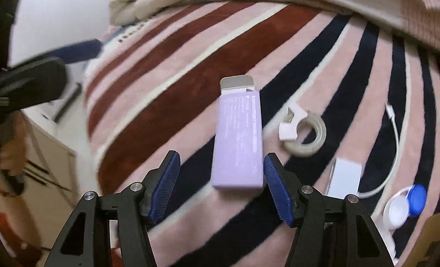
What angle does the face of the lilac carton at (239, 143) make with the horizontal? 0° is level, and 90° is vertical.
1 degree
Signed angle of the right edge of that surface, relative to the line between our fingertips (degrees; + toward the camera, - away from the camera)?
15
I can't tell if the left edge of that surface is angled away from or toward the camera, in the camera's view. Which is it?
Away
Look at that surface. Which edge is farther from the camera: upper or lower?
The upper edge
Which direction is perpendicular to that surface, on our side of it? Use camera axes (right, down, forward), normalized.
(-0.25, -0.46, -0.85)
